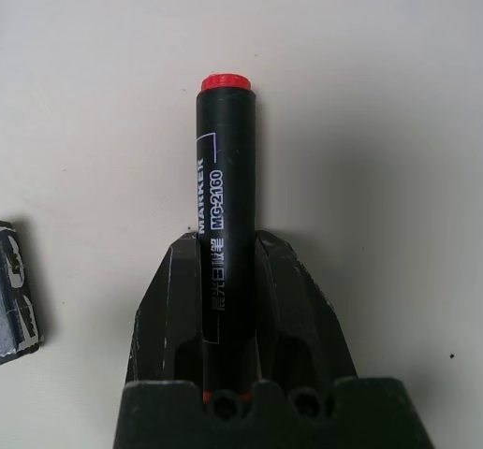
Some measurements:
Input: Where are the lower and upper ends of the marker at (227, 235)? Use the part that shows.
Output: (230, 401) and (223, 73)
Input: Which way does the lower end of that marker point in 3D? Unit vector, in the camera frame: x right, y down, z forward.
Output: [0.02, 1.00, 0.01]
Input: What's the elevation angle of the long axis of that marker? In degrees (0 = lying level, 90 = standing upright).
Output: 3 degrees.
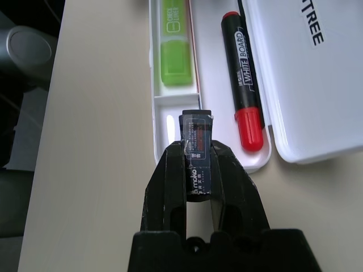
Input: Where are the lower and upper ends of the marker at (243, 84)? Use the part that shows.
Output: (254, 151) and (229, 12)
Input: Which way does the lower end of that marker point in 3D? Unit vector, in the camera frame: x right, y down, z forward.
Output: [0.09, 0.96, -0.25]
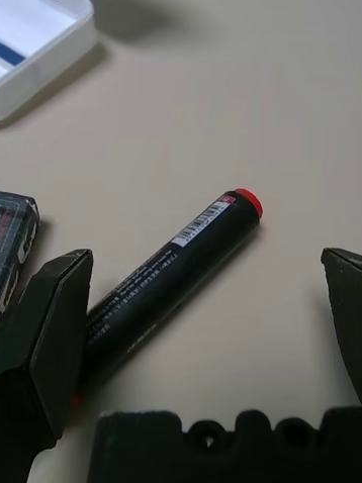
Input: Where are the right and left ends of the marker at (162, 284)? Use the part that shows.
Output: (253, 194) and (66, 379)
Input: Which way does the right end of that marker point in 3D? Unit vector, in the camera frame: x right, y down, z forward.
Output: [0.67, -0.65, 0.36]
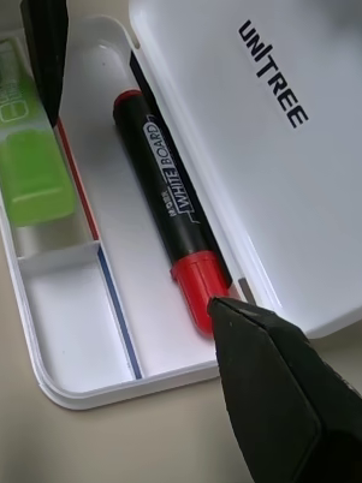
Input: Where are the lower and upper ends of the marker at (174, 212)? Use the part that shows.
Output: (221, 332) and (126, 91)
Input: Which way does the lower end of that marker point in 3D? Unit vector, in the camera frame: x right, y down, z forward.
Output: [0.33, 0.86, -0.38]
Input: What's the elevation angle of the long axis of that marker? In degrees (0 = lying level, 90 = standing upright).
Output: 1 degree.
